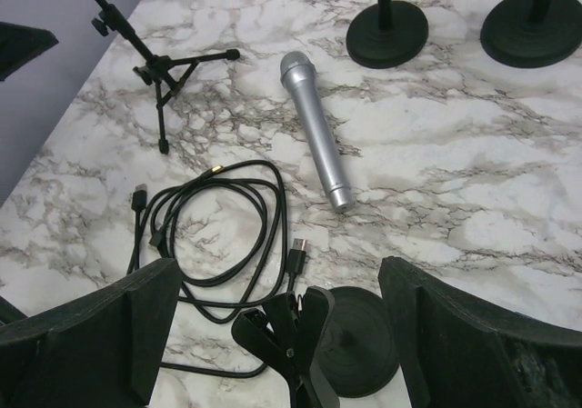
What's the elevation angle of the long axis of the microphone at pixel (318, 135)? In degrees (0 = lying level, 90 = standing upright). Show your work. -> Ends: upper (290, 52); lower (345, 211)
Axis, lower to upper (right, down, forward): [-0.25, -0.89, 0.39]
Up: [-0.29, -0.38, -0.88]
Result: 4°
